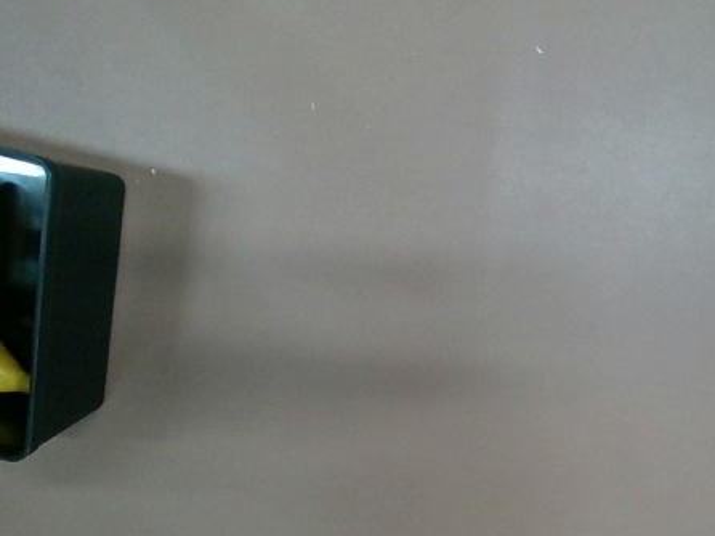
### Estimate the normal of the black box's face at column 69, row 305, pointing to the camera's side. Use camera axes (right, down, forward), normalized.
(0.97, 0.20, -0.14)

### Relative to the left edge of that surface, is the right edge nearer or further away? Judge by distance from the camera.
Further away.

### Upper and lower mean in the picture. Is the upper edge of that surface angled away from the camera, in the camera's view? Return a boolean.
False

